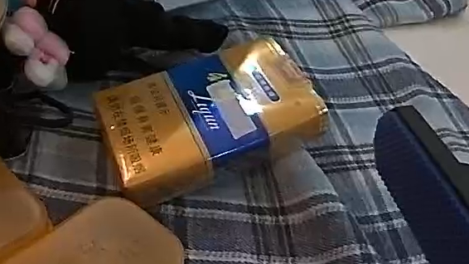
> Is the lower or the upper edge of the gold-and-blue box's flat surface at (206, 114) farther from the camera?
The upper edge.
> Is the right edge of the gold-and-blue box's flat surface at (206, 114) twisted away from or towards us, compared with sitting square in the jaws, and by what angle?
Towards us by 7 degrees.
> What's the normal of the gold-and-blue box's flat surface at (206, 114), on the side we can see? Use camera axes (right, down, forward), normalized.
[-0.02, -0.60, -0.80]
